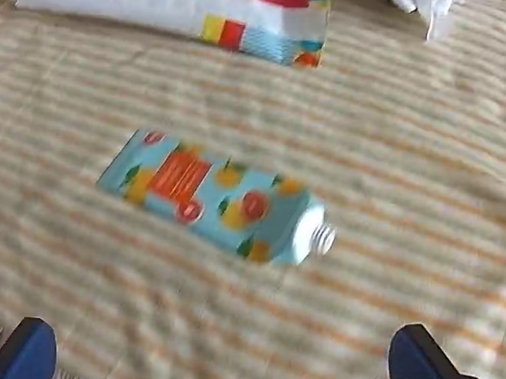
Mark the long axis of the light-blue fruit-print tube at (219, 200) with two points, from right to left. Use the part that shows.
(329, 248) and (110, 151)

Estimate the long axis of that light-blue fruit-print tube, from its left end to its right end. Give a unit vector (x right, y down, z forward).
[0.86, 0.36, -0.37]

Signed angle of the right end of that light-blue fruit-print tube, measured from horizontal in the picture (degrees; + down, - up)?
24

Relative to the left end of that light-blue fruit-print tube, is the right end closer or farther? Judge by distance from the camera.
Closer

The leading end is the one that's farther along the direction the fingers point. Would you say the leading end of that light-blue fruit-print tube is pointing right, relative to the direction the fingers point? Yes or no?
No

